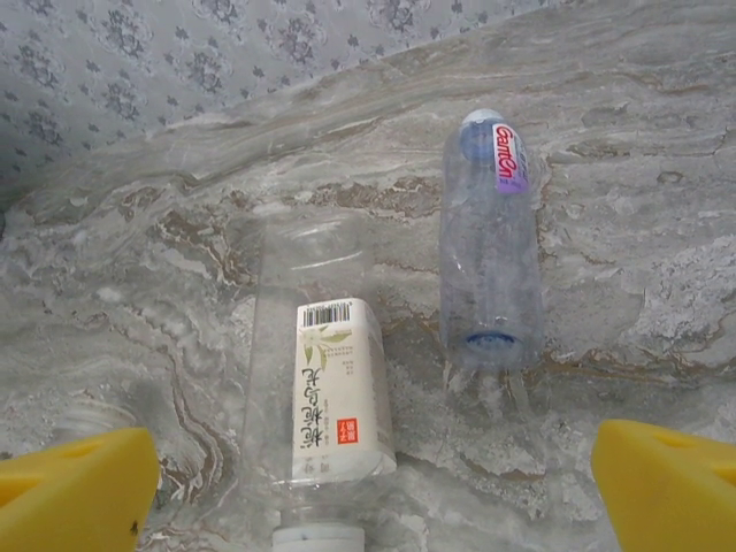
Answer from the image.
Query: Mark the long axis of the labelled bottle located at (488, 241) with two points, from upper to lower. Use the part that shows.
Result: (481, 109) and (494, 369)
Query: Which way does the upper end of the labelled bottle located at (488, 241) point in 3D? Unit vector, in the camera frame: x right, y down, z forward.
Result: x=0.10, y=-0.86, z=0.50
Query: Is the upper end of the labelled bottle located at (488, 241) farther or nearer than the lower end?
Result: farther
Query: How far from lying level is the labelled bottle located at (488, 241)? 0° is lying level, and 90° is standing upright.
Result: 5 degrees
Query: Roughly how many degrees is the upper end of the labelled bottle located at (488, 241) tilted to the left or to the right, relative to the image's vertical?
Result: left by 3 degrees
